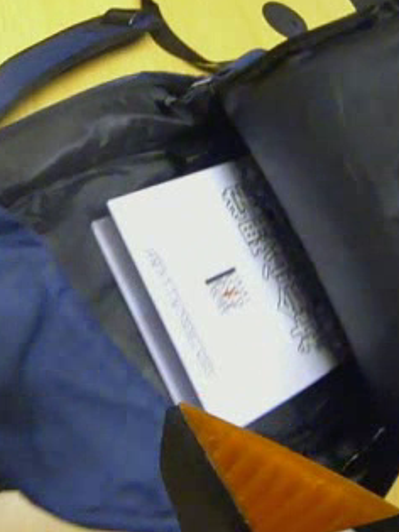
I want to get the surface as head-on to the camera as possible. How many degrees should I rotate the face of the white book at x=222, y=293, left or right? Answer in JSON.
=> {"turn": "left", "degrees": 31}
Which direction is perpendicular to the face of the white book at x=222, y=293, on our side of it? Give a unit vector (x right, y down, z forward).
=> (0.47, -0.24, -0.85)
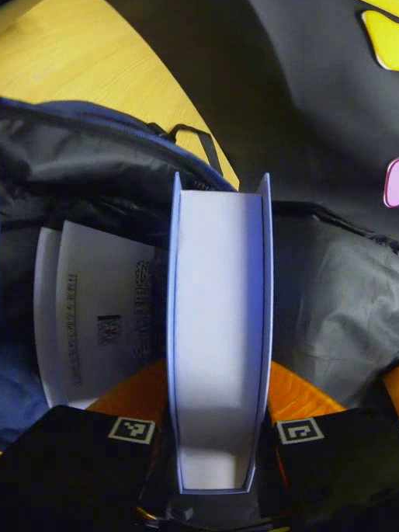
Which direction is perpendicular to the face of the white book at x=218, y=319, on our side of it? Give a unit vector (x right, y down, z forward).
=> (-0.04, -0.12, -0.99)
